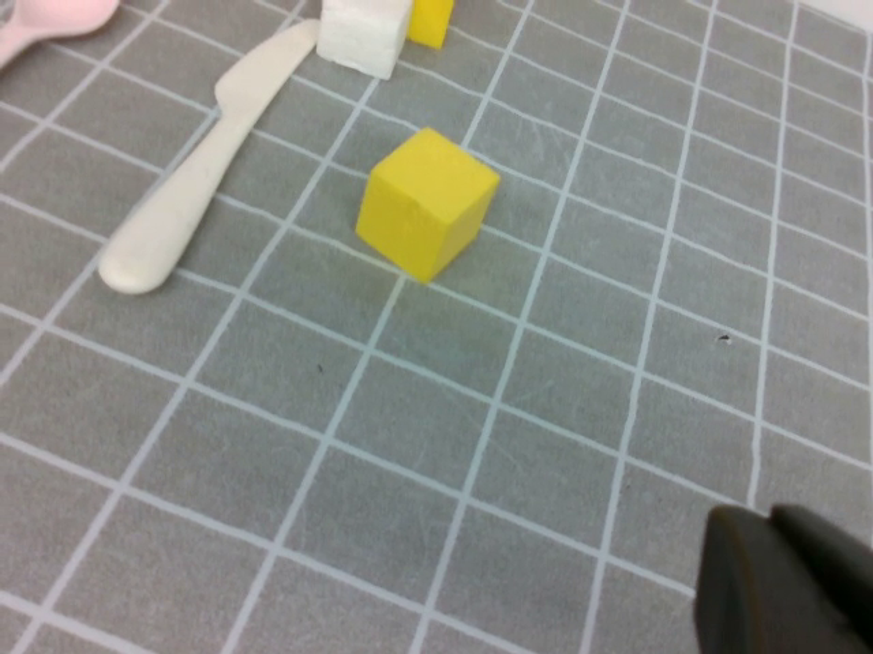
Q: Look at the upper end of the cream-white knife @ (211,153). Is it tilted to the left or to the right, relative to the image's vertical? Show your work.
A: Ends: upper (303,9); lower (121,294)
Result: right
